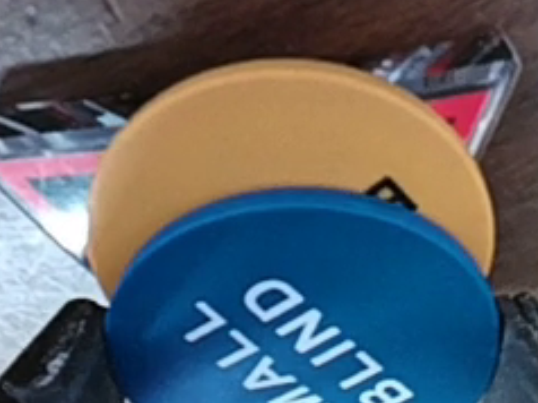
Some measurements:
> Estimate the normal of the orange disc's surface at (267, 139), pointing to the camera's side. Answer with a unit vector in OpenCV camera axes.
(-0.09, 0.39, -0.92)
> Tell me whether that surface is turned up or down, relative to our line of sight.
down
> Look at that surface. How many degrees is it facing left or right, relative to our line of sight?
left by 5°
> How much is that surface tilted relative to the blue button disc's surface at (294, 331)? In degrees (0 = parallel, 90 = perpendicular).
8°
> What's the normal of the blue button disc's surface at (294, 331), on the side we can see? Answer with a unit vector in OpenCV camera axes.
(-0.05, 0.51, -0.86)
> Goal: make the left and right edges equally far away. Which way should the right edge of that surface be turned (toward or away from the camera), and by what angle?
turn it away from the camera by 1°
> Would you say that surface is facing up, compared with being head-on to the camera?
no
